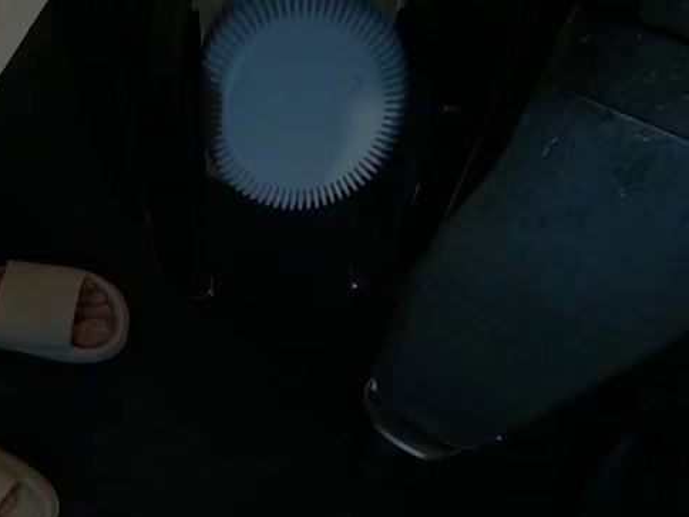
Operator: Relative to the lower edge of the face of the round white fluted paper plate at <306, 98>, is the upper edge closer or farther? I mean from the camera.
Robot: closer
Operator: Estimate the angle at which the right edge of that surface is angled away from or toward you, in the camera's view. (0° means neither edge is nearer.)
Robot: 2° away
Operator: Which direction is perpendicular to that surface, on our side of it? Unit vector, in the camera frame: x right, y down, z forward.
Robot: (0.08, 0.50, -0.86)
